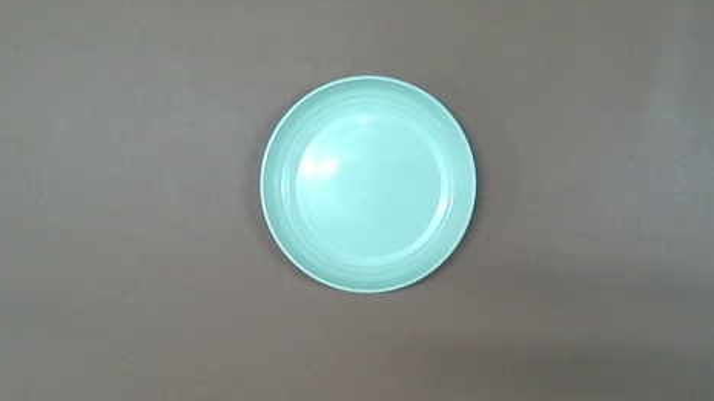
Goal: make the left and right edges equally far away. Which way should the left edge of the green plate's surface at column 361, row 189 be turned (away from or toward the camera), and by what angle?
turn it toward the camera by 1 deg
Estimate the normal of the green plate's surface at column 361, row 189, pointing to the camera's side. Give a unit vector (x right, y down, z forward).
(-0.03, 0.01, -1.00)
